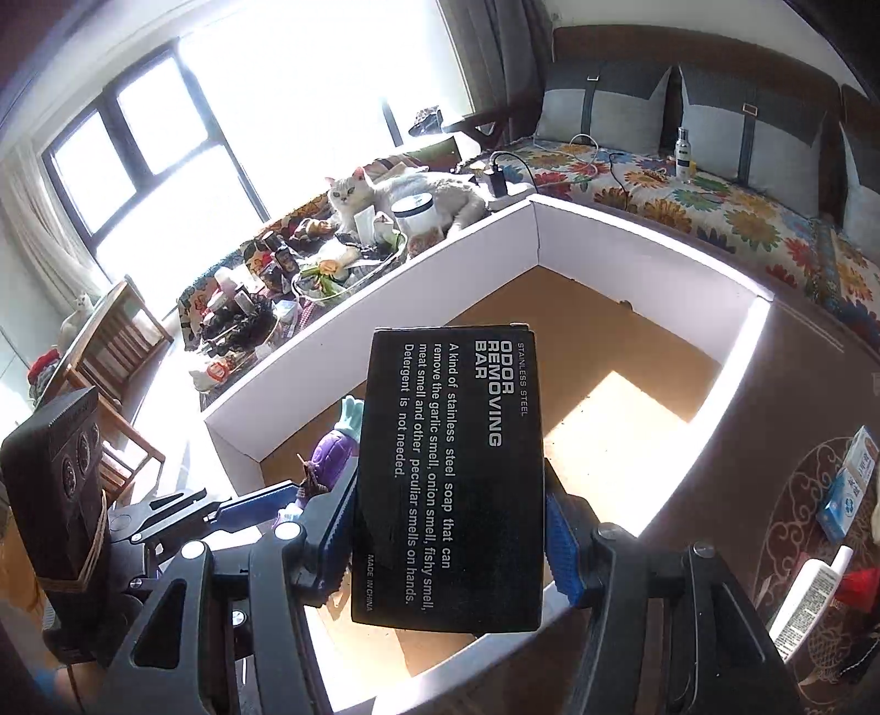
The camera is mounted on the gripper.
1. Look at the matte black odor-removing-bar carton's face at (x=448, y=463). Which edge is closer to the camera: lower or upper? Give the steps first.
Normal (right, down, forward): [-0.08, -0.46, -0.88]
Result: The lower edge
